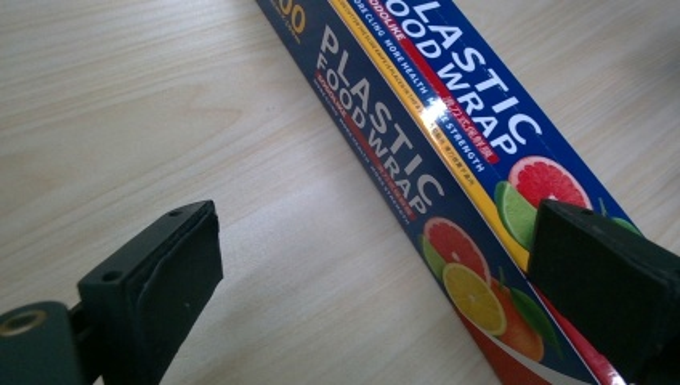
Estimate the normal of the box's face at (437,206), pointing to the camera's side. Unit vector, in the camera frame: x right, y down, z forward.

x=-0.83, y=0.41, z=-0.39

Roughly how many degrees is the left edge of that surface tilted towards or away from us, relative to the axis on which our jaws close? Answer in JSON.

{"direction": "away", "degrees": 56}

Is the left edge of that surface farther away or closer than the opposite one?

farther away

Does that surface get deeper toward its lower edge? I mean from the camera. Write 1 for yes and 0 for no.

1

